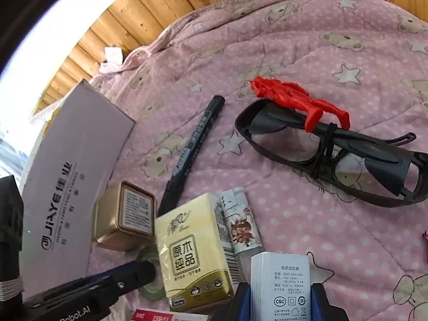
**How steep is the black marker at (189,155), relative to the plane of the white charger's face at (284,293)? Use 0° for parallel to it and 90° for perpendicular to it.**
16 degrees

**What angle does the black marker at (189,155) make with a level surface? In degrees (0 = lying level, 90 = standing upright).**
0 degrees

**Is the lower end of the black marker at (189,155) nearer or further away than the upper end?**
Nearer

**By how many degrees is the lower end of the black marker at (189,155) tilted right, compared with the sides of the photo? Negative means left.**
-26

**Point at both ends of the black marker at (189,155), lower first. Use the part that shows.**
(163,218) and (221,96)

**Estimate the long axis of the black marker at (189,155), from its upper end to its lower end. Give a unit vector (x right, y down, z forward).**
(-0.37, 0.86, -0.34)

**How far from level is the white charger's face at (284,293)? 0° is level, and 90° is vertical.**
39 degrees

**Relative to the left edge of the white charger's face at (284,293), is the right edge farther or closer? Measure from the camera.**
Farther

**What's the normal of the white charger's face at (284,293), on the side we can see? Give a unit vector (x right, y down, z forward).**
(0.14, -0.58, -0.80)

